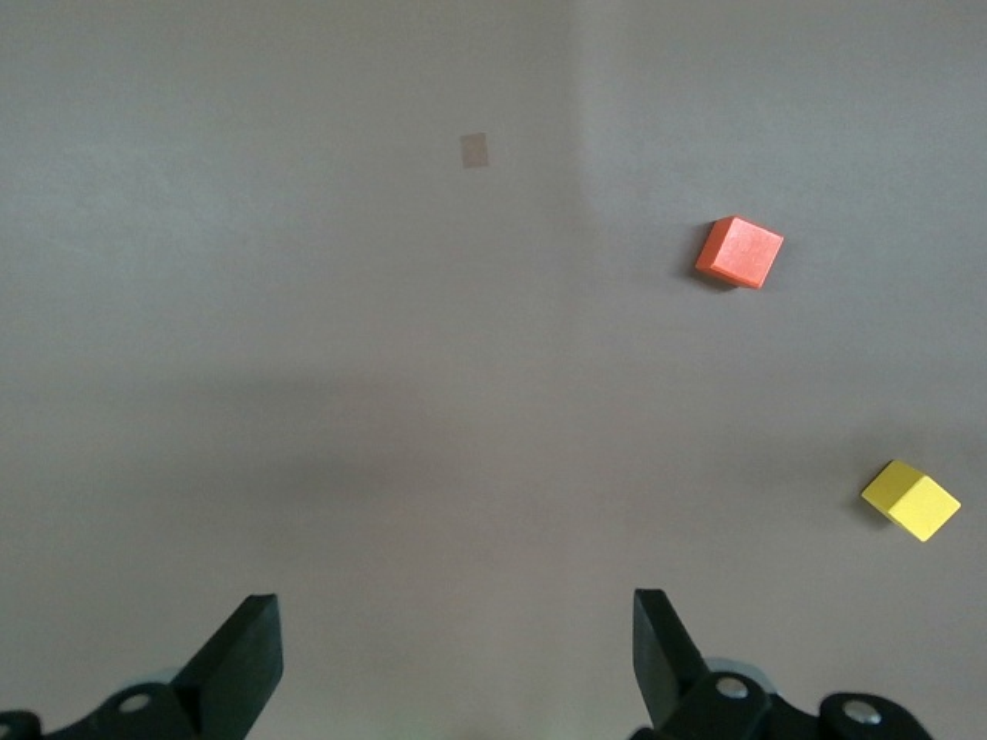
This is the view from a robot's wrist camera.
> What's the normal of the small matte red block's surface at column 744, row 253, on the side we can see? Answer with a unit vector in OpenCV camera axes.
(-0.03, 0.16, -0.99)
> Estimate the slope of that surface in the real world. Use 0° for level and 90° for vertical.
1 deg.
